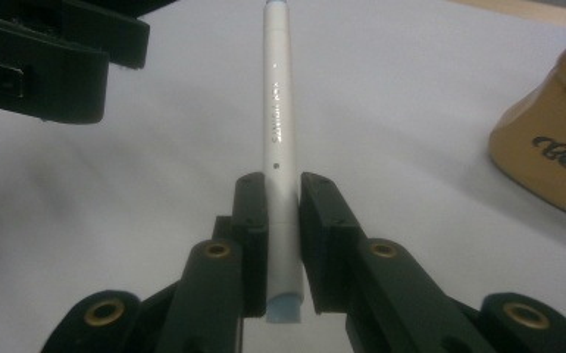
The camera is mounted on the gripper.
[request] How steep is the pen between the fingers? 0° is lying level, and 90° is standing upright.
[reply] 14°
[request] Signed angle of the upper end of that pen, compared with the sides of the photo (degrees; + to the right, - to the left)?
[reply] -2
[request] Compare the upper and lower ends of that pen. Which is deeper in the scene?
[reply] The upper end
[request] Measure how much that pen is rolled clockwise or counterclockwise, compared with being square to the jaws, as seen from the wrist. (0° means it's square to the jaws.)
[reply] 0°
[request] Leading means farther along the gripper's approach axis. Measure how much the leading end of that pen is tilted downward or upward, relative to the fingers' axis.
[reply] 46° upward
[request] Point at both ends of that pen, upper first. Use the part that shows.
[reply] (274,0) and (288,322)
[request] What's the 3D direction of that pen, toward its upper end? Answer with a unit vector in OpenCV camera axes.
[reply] (-0.04, -0.90, 0.44)
